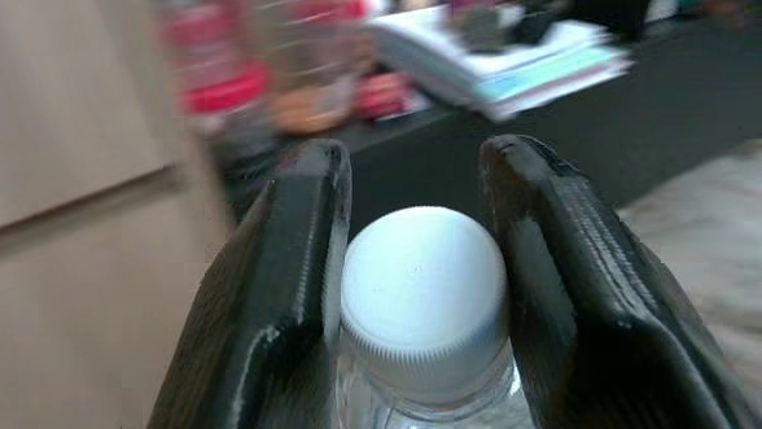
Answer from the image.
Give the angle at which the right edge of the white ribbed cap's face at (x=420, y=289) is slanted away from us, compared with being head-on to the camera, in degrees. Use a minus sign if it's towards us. -4
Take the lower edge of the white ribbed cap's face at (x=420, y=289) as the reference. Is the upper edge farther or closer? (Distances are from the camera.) farther
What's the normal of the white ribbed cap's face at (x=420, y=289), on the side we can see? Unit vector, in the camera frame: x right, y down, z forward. [-0.11, -0.64, -0.76]
